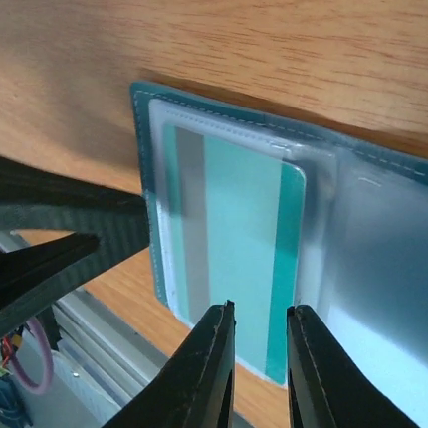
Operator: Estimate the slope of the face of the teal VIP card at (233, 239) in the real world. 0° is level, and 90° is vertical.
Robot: 2 degrees.
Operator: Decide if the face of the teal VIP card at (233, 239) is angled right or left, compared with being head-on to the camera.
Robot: Left.
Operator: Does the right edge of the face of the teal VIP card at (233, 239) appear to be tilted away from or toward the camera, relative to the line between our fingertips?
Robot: Toward.
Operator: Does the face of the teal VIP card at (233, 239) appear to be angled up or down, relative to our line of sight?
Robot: Down.
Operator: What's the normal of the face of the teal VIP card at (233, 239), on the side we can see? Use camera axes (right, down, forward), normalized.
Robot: [-0.70, 0.37, -0.62]
